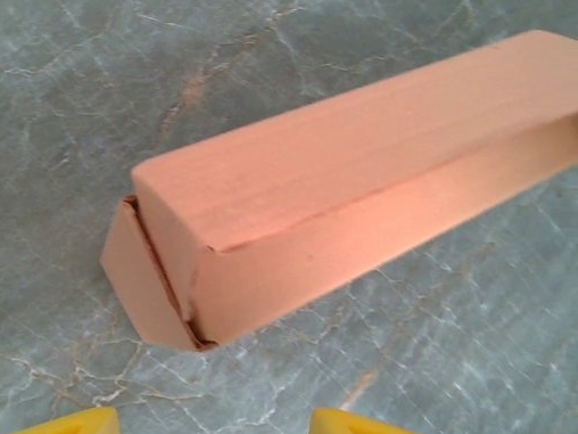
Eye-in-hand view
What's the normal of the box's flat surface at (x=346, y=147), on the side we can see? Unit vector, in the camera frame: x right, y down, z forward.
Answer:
[0.16, -0.73, -0.66]
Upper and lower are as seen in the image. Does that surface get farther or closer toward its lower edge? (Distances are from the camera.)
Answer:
Closer.
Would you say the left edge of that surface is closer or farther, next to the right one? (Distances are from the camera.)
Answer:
Closer.
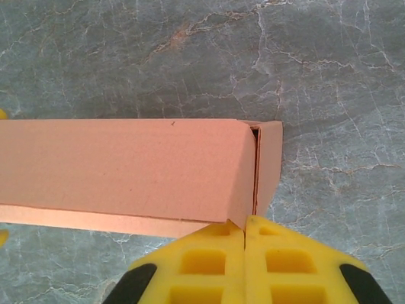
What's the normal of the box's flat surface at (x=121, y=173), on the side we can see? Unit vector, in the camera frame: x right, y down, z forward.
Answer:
[-0.31, -0.59, -0.75]
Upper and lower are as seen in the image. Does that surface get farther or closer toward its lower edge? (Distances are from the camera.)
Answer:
Closer.
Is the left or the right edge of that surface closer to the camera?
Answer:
The right edge.
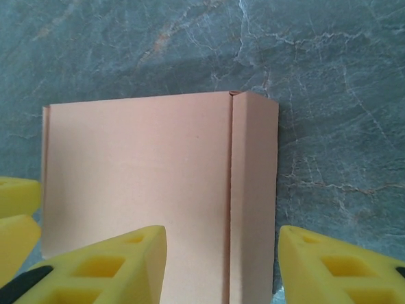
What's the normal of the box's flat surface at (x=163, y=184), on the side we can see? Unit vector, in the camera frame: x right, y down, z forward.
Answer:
[-0.56, 0.04, -0.83]
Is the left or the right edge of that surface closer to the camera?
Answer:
The right edge.
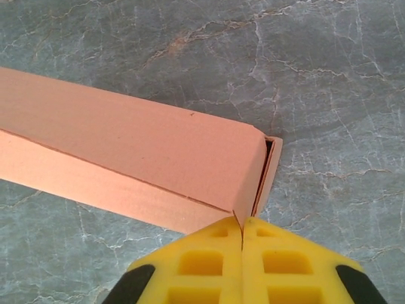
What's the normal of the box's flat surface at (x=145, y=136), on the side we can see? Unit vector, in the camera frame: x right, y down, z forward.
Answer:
[-0.03, -0.71, -0.71]
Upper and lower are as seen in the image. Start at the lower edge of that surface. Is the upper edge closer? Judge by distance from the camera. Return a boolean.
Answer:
False
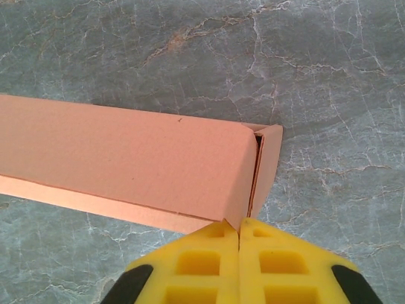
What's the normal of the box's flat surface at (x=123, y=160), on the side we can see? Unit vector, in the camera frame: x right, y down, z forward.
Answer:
[-0.20, -0.58, -0.79]
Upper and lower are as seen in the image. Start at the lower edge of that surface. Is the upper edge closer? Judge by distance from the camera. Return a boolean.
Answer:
False
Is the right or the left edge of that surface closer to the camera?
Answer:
The right edge.
